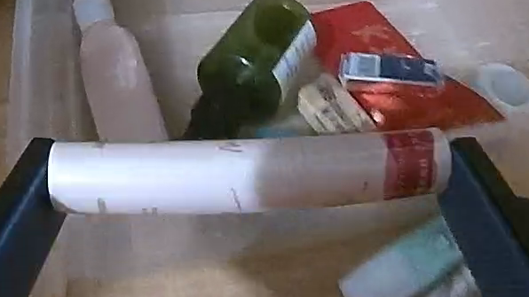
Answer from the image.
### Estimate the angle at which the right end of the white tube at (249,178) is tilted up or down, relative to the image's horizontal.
3° up

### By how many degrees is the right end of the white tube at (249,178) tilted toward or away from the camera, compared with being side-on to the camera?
4° away

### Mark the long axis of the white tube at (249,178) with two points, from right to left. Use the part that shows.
(451,159) and (47,180)

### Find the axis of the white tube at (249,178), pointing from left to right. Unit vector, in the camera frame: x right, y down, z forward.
(0.99, -0.05, 0.09)

